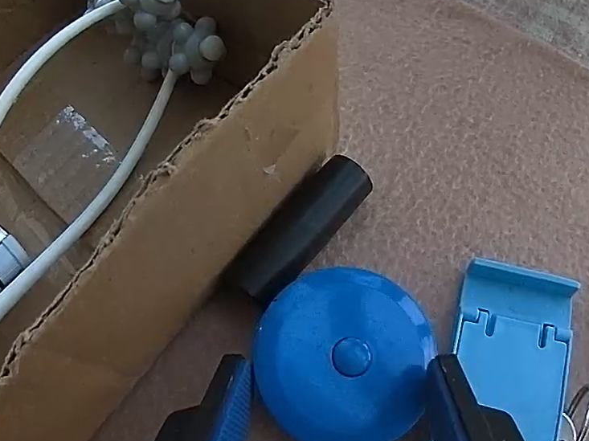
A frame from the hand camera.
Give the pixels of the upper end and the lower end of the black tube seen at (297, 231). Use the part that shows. (359, 164) and (235, 299)
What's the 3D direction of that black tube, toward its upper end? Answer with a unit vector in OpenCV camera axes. [0.65, -0.71, 0.27]
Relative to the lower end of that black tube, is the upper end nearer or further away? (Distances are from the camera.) further away
